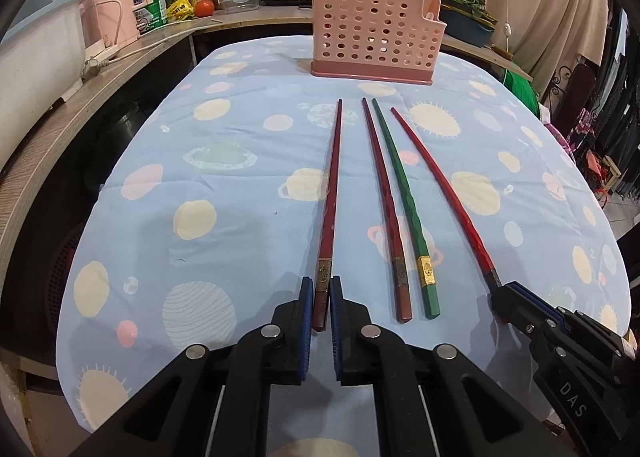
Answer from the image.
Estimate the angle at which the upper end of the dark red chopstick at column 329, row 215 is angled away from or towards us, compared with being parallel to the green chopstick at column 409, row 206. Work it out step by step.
Ends: upper column 340, row 99; lower column 317, row 331
Axis, lower to upper (right, down, forward): x=0.10, y=-0.84, z=0.53
Other ends: upper column 373, row 98; lower column 433, row 318
Other axis, lower to upper: x=-0.01, y=-0.84, z=0.54
Result: 0°.

